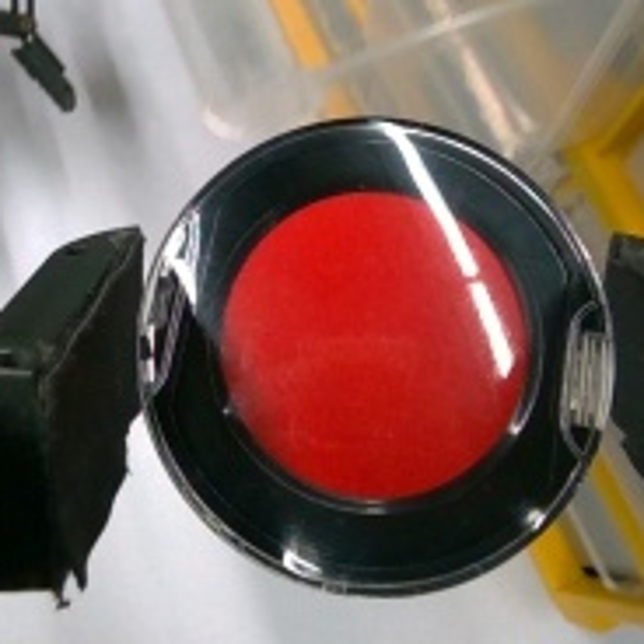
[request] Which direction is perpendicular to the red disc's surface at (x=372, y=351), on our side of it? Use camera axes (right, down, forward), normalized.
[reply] x=0.03, y=-0.13, z=-0.99
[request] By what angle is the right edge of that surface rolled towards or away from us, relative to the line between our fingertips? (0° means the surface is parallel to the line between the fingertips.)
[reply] Towards by 1°
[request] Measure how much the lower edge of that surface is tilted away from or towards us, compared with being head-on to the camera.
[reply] Towards by 5°
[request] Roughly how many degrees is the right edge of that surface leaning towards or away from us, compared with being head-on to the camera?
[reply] Away by 5°
